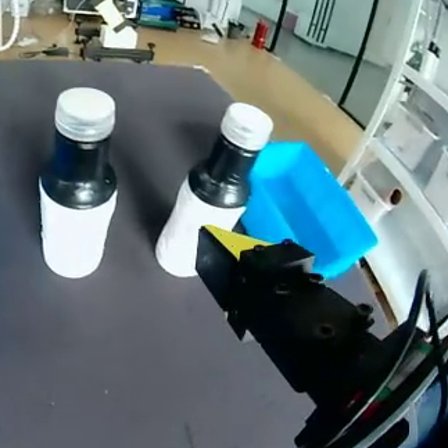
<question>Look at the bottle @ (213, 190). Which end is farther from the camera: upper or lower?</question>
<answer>Lower</answer>
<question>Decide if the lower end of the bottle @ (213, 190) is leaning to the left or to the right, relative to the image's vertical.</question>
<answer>Left</answer>
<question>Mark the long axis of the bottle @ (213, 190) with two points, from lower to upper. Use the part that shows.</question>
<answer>(159, 266) and (259, 110)</answer>
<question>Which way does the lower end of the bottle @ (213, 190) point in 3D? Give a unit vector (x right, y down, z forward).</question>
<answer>[-0.48, 0.63, 0.61]</answer>
